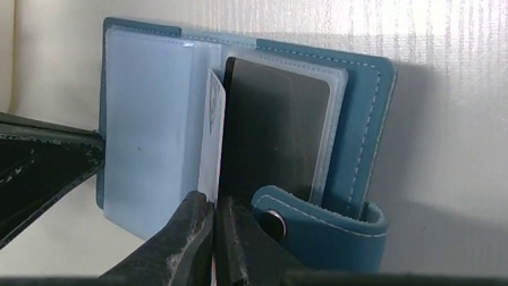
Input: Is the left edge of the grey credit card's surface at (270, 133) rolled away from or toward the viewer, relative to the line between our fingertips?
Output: Away from the viewer.
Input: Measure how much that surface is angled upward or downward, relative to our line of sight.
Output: Downward by 4 degrees.
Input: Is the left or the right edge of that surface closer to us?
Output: The right edge.
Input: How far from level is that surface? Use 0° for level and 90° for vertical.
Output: 10 degrees.
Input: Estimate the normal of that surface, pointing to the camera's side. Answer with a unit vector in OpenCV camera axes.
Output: x=-0.72, y=0.07, z=-0.69
